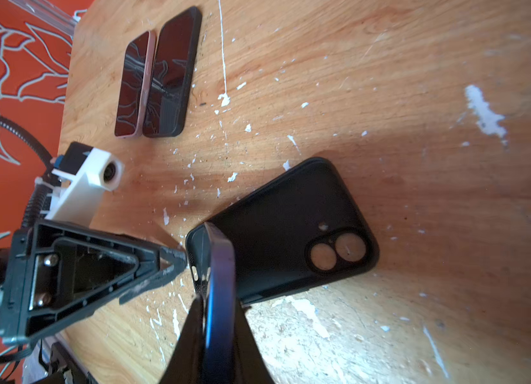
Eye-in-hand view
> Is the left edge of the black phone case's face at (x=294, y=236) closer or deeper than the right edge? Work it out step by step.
Normal (right, down, forward): [-0.43, -0.11, -0.90]
Result: deeper
